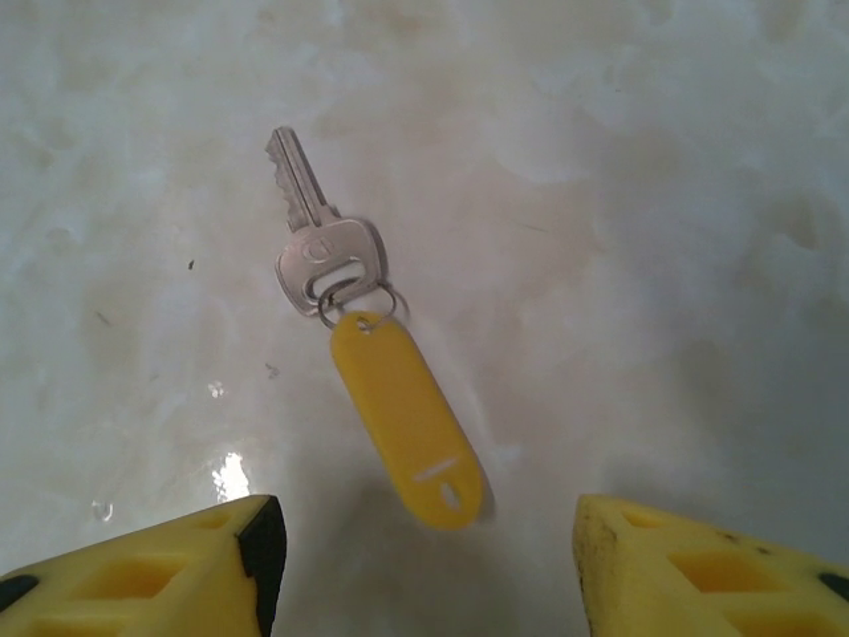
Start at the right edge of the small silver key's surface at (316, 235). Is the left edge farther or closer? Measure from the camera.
farther
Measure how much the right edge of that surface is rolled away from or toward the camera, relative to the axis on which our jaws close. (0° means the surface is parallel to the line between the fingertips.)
toward by 6°
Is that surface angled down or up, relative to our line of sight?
up
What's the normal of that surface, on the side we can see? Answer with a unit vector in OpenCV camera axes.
(-0.10, -0.29, -0.95)
